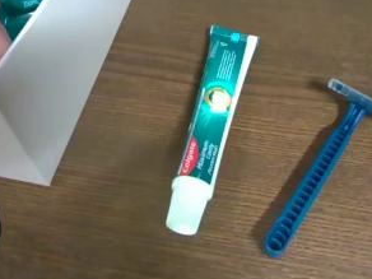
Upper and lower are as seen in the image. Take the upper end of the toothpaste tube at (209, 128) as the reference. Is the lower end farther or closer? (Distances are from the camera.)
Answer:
closer
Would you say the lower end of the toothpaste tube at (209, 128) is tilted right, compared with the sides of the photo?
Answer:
no
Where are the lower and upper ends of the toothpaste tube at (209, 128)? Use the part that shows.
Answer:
(177, 232) and (239, 31)
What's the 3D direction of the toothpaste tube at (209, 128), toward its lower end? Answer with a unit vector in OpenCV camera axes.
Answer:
[-0.28, 0.81, -0.52]
